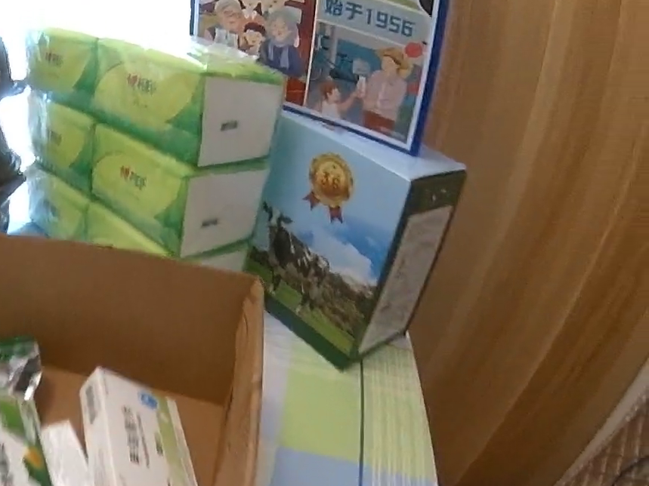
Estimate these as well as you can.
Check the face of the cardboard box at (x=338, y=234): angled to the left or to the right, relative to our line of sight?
left
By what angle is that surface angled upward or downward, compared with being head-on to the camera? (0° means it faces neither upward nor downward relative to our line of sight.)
13 deg down
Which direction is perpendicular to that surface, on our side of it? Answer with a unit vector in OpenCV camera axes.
x=-0.58, y=0.20, z=-0.79
